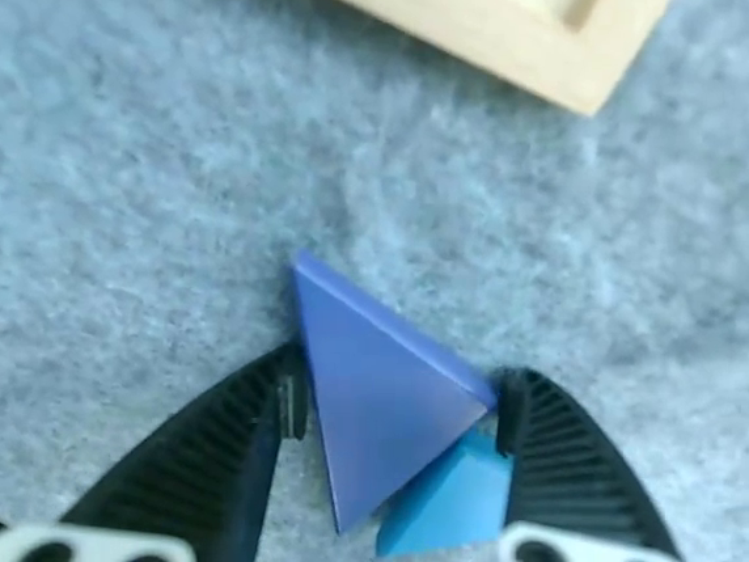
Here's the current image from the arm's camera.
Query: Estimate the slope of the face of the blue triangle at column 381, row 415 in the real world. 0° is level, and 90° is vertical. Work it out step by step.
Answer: Normal (right, down, forward): (0.00, 0.40, -0.92)
Up: (0.03, 0.45, -0.89)
Result: 3°.
